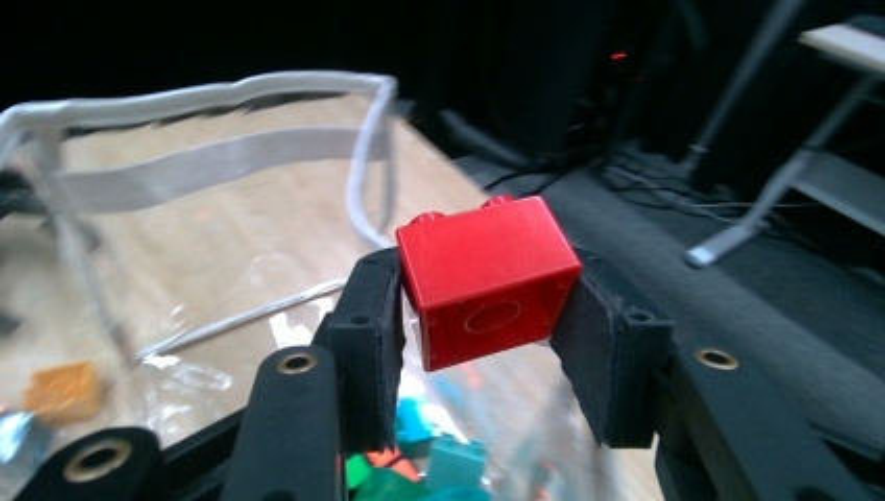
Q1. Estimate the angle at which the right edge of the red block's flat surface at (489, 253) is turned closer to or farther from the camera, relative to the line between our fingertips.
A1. closer to the camera by 2 degrees

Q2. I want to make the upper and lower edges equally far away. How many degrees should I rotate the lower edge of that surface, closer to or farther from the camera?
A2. turn it farther from the camera by 35 degrees

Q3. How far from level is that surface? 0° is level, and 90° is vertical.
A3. 16 degrees

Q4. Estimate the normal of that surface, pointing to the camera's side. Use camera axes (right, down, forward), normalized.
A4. x=-0.02, y=-0.58, z=-0.81

